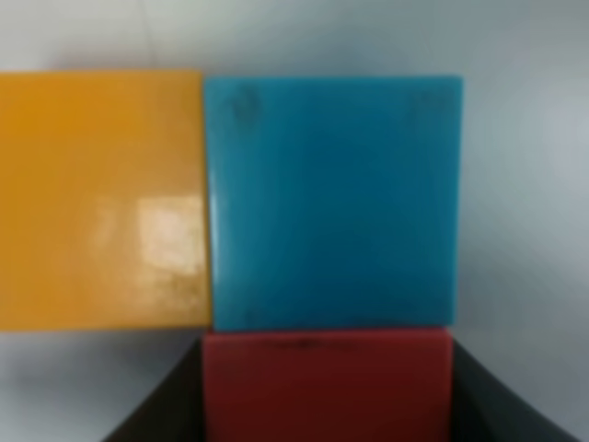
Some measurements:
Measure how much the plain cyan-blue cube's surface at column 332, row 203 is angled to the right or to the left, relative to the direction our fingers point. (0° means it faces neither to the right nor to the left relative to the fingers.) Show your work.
Normal (right, down, forward): (0.05, 0.09, -1.00)
Fingers: (-0.03, -0.38, 0.92)
Result: 1° to the right.
